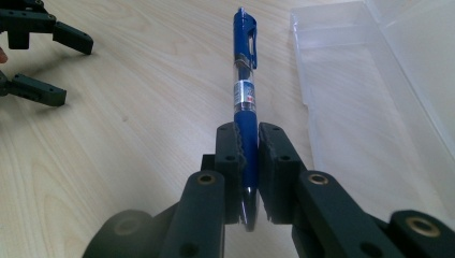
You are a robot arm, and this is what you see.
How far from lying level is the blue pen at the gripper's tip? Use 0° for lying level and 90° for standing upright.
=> 8 degrees.
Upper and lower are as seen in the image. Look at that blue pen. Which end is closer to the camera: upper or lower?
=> Lower.
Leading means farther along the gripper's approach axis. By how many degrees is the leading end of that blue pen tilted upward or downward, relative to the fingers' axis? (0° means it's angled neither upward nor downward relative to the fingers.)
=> 44 degrees up.
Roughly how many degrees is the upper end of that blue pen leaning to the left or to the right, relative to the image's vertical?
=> 3 degrees left.
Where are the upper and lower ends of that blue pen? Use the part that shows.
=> (241, 8) and (252, 230)
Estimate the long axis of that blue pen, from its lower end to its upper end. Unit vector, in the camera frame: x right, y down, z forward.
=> [0.00, -0.88, 0.48]
